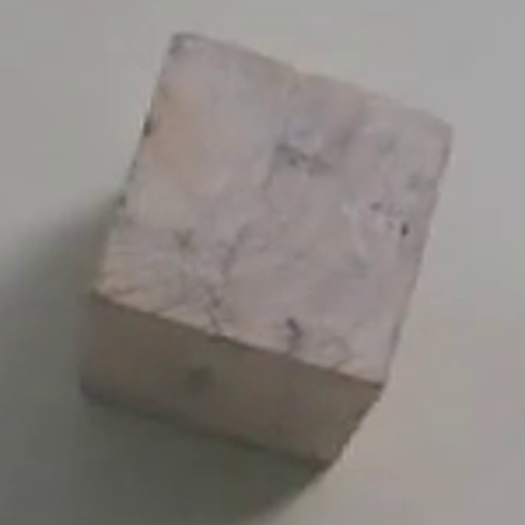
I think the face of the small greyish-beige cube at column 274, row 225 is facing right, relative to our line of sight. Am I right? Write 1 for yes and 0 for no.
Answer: 1
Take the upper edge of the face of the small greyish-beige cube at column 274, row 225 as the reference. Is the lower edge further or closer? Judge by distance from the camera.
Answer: closer
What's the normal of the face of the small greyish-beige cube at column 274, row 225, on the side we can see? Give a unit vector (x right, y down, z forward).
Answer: x=0.15, y=-0.40, z=-0.91
